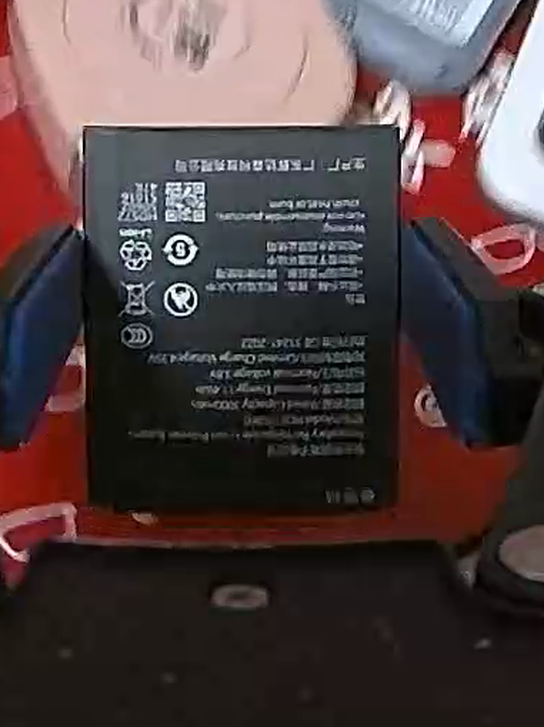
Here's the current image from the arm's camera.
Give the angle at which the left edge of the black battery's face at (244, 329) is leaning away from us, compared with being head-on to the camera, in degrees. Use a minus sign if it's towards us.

3

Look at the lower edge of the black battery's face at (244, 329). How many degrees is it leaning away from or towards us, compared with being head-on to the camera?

away by 3 degrees

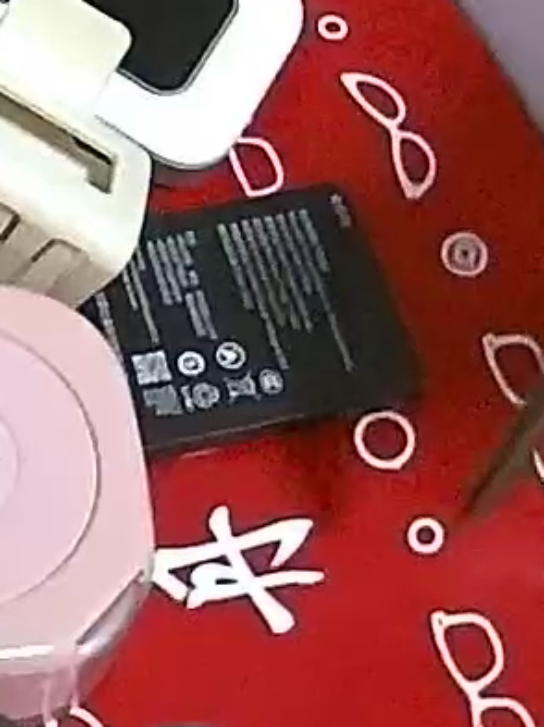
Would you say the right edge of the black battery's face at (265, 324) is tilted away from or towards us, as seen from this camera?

away

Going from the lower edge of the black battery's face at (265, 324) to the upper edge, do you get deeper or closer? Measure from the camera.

deeper

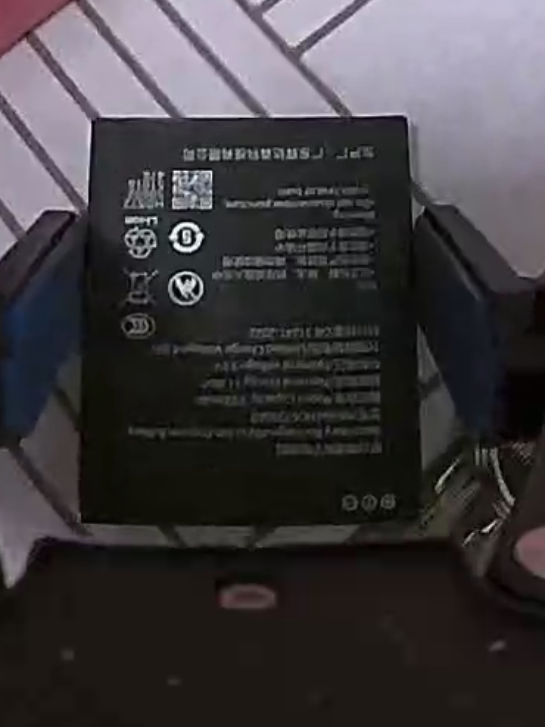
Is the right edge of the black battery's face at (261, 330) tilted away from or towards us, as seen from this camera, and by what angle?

towards by 3 degrees

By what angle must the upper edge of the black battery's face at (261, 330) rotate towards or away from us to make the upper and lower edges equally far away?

turn it towards us by 8 degrees

